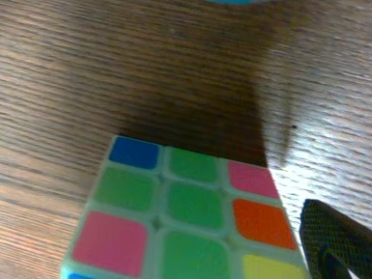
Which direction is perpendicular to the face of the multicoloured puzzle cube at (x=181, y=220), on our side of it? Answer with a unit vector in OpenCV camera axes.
(0.24, -0.85, -0.47)
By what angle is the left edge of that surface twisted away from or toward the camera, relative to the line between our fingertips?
toward the camera by 9°
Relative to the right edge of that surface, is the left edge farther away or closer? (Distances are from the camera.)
closer
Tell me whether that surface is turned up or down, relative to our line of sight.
up
